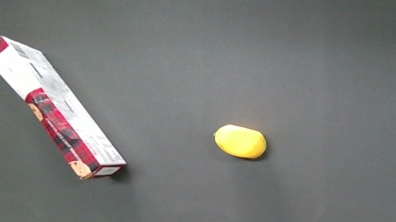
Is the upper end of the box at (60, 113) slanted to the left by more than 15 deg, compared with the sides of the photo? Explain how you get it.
Ends: upper (3, 36); lower (106, 177)
Result: yes
